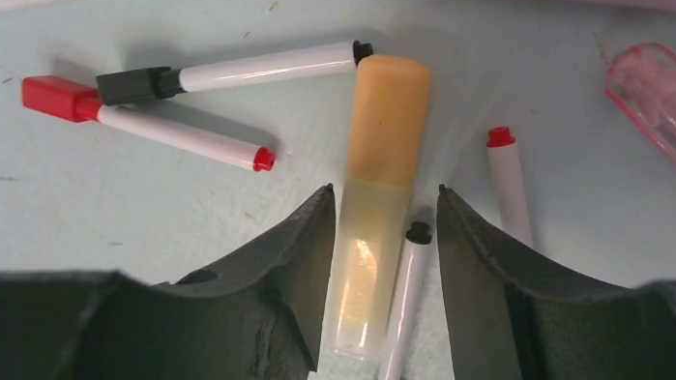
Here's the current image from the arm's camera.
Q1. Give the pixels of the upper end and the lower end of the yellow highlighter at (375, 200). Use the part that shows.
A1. (396, 56) and (352, 357)

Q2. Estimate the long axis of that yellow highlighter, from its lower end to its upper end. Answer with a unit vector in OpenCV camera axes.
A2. [0.09, -0.88, -0.47]

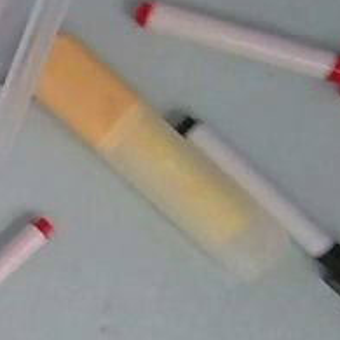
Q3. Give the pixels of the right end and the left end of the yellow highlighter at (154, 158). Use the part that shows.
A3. (270, 265) and (42, 56)

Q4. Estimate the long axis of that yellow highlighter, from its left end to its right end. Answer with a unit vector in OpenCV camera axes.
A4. [0.71, 0.69, 0.16]

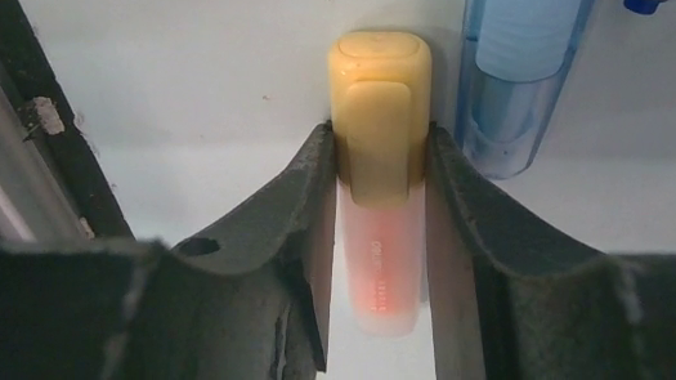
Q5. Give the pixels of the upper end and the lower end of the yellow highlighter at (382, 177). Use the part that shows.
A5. (380, 32) and (385, 335)

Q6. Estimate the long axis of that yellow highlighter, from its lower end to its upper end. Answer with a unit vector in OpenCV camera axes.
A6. [-0.06, -0.69, -0.72]

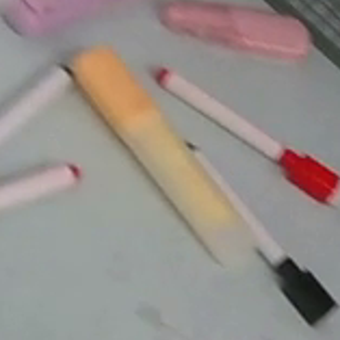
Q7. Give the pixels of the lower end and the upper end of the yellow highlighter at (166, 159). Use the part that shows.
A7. (246, 261) and (82, 52)

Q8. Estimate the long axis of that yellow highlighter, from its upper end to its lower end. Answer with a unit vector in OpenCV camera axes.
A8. [0.61, 0.77, -0.19]

